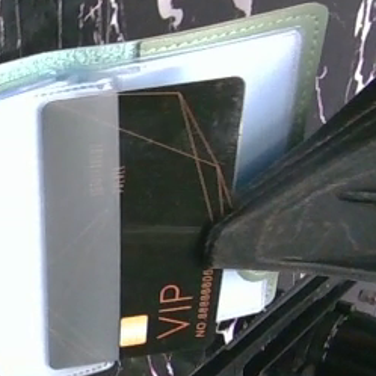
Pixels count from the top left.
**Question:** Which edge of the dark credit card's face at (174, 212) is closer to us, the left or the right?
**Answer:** left

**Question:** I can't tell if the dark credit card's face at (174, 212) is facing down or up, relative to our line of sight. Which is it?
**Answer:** down

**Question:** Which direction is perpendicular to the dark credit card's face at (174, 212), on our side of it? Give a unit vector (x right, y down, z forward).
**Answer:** (0.47, 0.26, -0.84)

